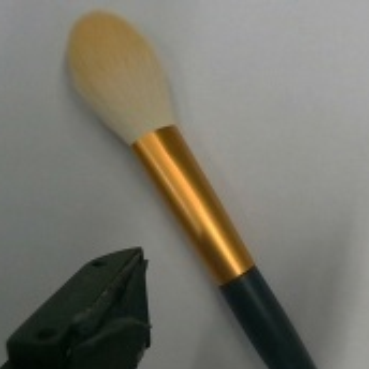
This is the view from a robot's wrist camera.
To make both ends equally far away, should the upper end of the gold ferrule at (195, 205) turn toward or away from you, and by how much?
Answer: turn it 5 deg toward me
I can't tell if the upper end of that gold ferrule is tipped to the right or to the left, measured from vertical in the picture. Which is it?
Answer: to the left
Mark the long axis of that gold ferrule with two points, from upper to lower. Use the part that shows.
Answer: (152, 130) and (236, 276)
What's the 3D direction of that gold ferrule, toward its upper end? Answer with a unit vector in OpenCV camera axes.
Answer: (-0.48, -0.87, 0.13)
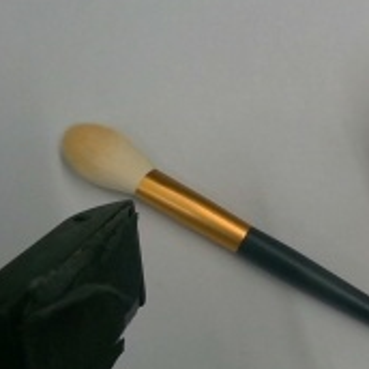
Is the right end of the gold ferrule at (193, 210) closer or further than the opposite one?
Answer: closer
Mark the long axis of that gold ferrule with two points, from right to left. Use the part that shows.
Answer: (243, 240) and (141, 180)
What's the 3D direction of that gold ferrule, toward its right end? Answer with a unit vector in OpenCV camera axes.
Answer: (0.84, 0.51, -0.19)
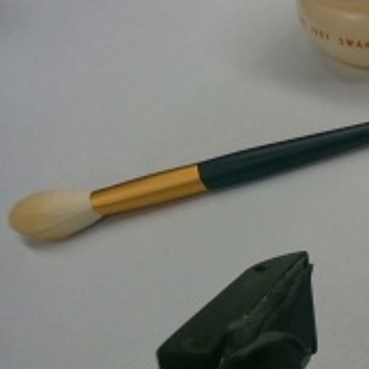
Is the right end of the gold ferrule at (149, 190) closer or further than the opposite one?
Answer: closer
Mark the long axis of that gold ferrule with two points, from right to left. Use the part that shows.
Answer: (200, 177) and (92, 205)
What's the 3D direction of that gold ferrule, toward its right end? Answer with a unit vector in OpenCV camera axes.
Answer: (0.89, -0.29, -0.35)
